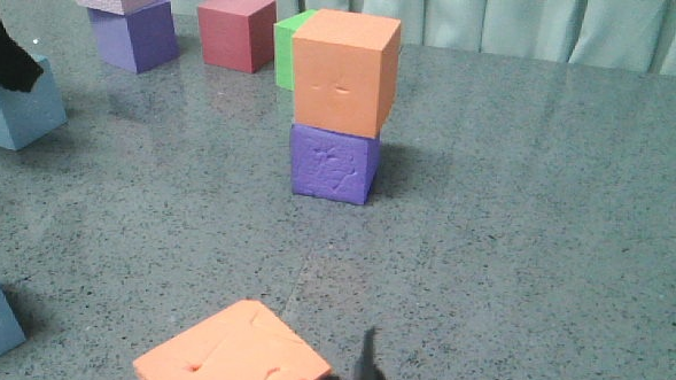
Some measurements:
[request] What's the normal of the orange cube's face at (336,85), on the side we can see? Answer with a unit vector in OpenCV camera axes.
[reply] (-0.27, 0.54, -0.80)
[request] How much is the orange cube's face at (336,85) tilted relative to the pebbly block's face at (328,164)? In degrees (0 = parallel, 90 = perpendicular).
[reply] 0°
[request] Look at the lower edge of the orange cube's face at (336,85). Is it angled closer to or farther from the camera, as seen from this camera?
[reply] Farther
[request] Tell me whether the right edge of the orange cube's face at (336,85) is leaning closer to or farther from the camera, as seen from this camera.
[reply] Closer
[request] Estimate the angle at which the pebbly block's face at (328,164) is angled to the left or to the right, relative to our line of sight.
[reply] Left by 19°
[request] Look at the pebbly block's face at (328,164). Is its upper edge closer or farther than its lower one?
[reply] Closer
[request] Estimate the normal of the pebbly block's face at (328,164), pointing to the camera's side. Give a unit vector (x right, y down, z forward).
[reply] (-0.27, 0.53, -0.80)
